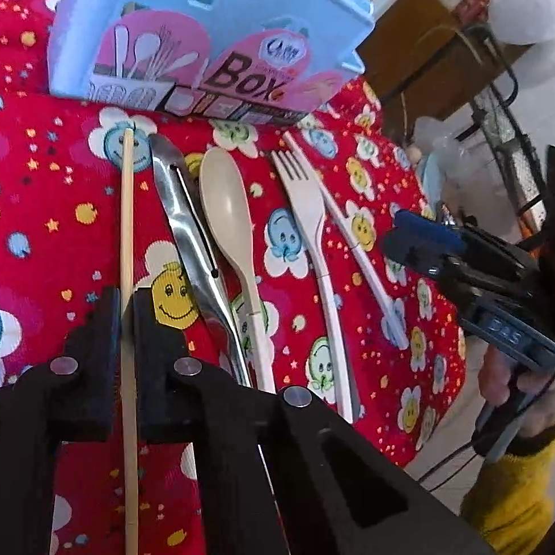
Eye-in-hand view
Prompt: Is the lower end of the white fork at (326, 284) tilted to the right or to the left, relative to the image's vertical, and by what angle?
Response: 12° to the right

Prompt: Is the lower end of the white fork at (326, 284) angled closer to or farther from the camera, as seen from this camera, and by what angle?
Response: 0°

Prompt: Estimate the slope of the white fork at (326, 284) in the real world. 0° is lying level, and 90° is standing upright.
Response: 3°

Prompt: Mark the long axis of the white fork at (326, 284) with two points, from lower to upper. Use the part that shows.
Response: (344, 424) and (287, 146)

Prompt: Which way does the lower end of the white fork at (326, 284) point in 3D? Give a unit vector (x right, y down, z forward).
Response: [0.23, 0.97, -0.06]

